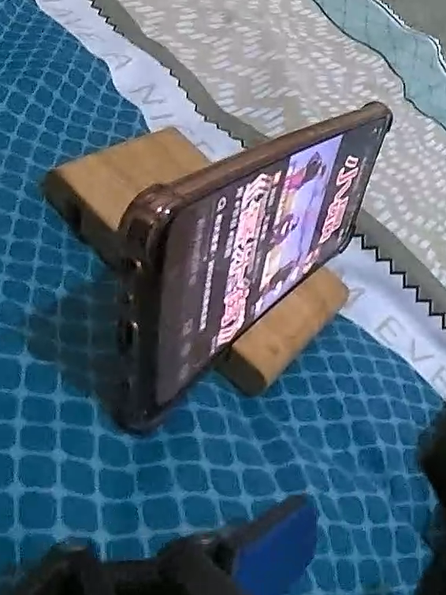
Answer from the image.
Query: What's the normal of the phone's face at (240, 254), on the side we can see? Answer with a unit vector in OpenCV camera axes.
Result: [0.82, 0.39, -0.41]
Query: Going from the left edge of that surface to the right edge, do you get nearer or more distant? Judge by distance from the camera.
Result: more distant
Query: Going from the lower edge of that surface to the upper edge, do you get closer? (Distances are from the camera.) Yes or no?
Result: yes
